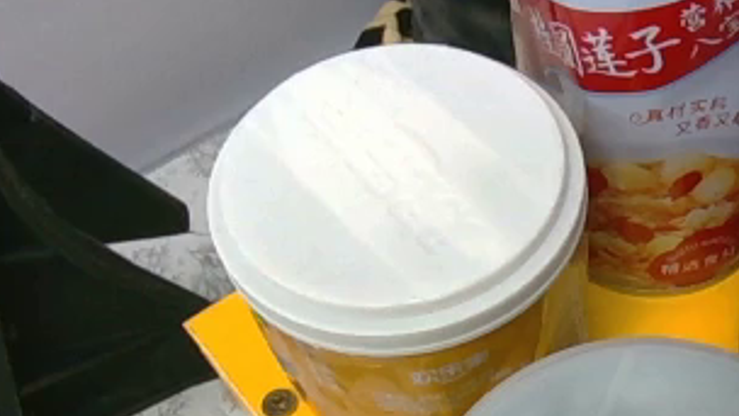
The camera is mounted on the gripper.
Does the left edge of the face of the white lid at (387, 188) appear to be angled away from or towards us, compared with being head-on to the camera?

away

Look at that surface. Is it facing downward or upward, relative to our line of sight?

up

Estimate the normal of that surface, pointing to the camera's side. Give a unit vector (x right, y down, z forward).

[-0.20, -0.59, -0.78]

